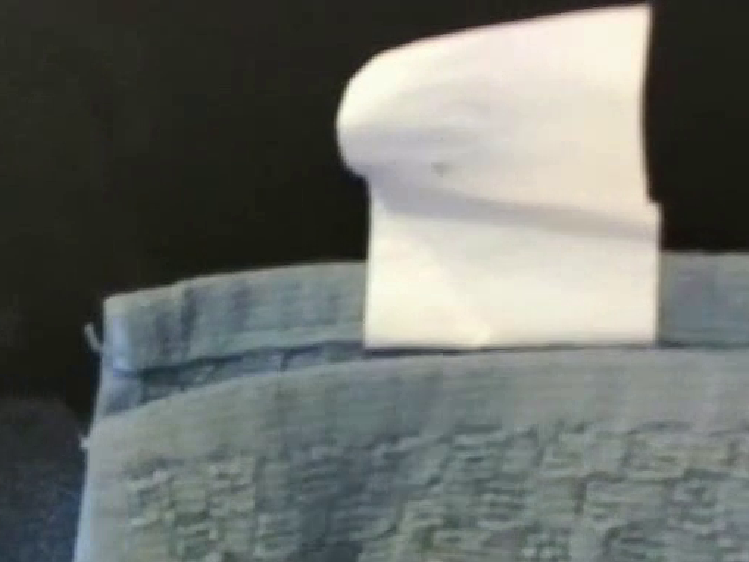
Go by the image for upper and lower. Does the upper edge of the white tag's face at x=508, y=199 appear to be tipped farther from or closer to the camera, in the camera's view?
Farther from the camera
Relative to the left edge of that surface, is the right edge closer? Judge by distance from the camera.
No
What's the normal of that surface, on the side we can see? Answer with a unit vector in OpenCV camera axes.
[0.12, -0.34, -0.93]
